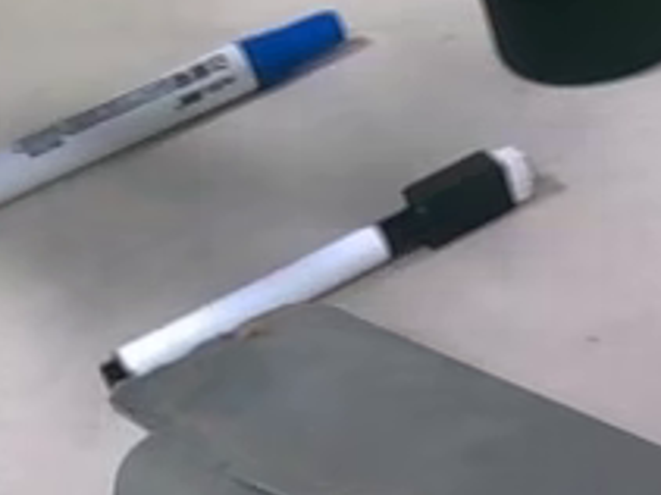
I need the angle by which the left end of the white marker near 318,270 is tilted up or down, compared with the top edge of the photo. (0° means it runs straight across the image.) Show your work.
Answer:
Ends: left 103,375; right 531,169
Result: Down by 26 degrees
